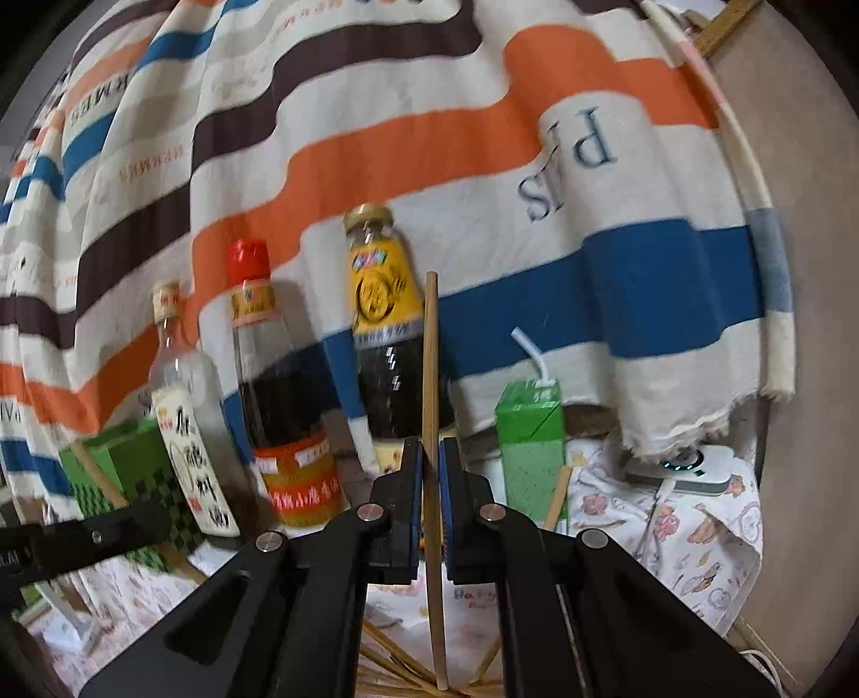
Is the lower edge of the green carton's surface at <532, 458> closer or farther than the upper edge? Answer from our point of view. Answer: farther
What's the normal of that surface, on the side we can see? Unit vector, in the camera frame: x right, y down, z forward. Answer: x=-0.32, y=0.11, z=-0.94
